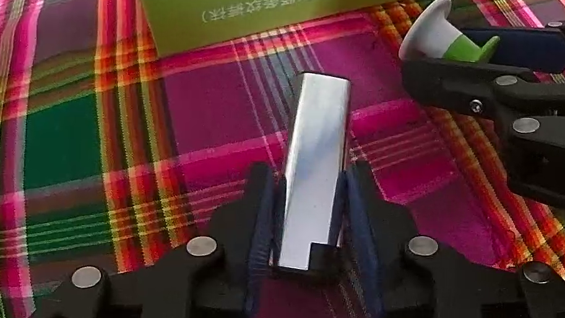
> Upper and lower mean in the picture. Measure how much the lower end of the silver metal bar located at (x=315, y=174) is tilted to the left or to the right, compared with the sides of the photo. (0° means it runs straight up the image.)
To the left by 5°.
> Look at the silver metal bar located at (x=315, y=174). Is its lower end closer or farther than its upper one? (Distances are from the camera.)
Closer.
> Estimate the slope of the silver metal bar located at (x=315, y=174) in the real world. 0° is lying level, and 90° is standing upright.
1°.
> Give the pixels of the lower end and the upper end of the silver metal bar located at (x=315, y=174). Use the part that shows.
(x=306, y=274) and (x=323, y=73)
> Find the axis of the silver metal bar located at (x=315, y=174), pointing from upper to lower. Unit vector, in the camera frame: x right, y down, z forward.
(-0.12, 0.91, -0.40)
